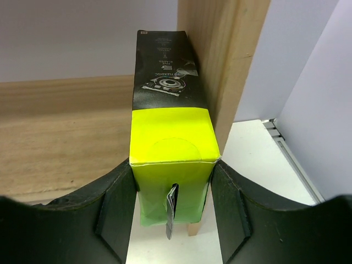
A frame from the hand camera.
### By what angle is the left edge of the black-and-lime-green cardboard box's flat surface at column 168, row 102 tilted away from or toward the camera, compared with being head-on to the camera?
toward by 2°

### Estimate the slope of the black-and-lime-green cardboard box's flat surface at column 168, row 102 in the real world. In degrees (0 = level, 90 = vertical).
0°

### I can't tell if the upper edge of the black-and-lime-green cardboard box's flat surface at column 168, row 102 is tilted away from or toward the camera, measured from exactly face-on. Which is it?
away

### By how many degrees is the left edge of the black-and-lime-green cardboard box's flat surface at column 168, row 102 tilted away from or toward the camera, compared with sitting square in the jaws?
toward by 2°

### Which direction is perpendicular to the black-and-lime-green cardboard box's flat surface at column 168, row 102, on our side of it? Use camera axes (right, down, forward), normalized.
(0.05, -0.67, -0.74)

